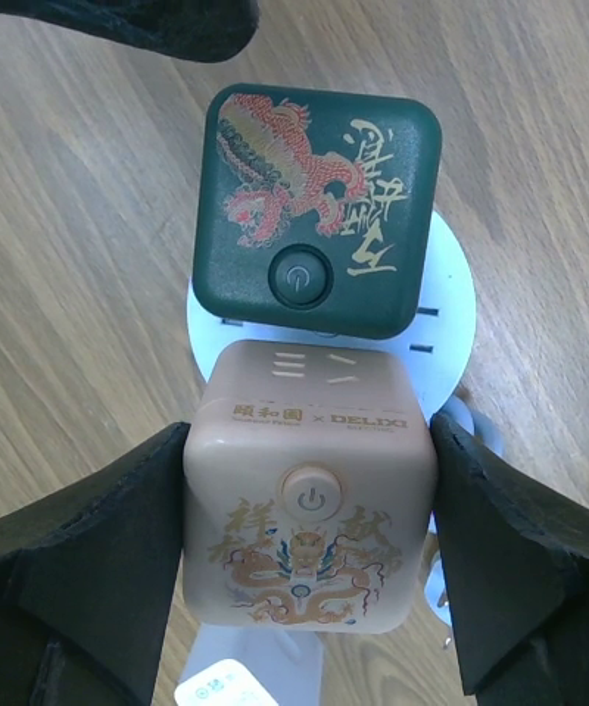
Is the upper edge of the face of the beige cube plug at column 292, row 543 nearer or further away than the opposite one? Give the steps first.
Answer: Normal (right, down, forward): [-0.02, 0.38, -0.92]
Result: Nearer.
